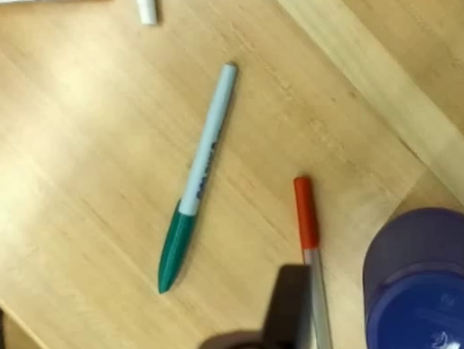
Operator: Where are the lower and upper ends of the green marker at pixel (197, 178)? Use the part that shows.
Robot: (161, 293) and (232, 63)
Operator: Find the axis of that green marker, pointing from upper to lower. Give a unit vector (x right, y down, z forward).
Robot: [-0.30, 0.93, 0.19]
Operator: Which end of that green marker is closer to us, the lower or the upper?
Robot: upper
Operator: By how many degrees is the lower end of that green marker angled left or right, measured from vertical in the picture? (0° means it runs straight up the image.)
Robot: 17° left
